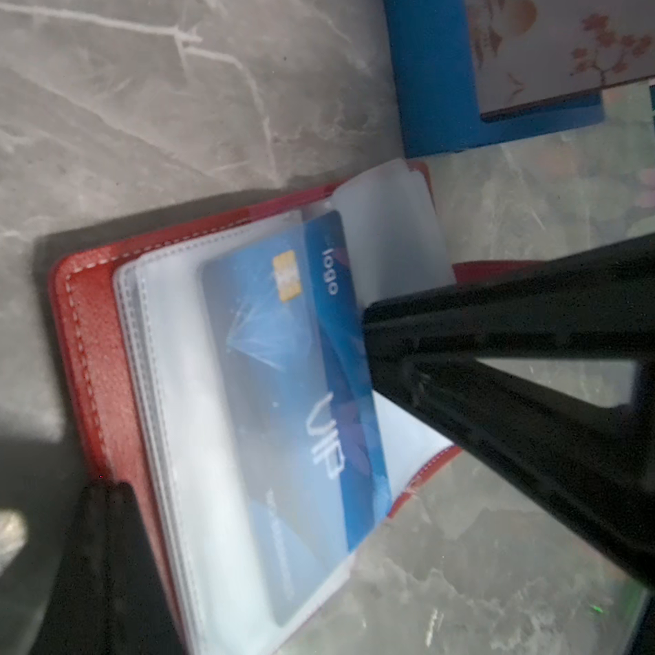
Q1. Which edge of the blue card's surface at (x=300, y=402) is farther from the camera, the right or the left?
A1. Right

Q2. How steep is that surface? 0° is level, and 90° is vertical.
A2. 2°

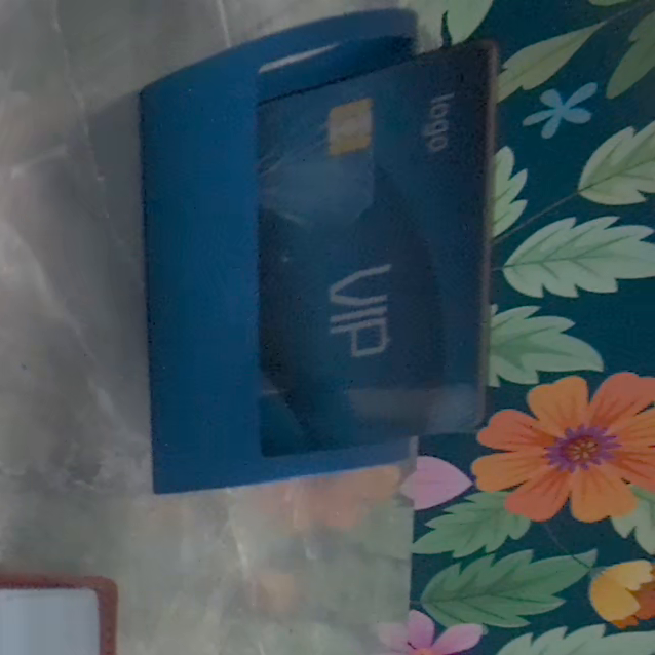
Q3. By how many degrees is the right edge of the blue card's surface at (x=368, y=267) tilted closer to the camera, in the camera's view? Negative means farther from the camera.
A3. -25

